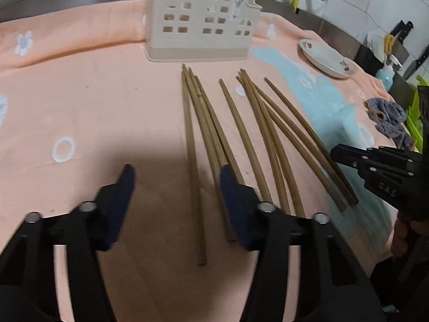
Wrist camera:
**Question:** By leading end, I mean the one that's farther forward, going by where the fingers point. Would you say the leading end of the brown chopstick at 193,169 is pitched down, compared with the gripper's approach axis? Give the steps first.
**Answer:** Ends: upper 182,73; lower 202,265
Axis, lower to upper (right, down, forward): (-0.16, -0.84, 0.52)
Fingers: (-0.19, -0.46, 0.87)
Result: nope

